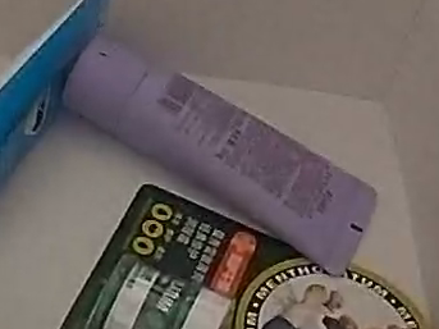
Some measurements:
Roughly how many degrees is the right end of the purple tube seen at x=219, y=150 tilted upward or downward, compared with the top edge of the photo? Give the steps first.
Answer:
Ends: right x=366, y=238; left x=69, y=69
Result: Down by 30°
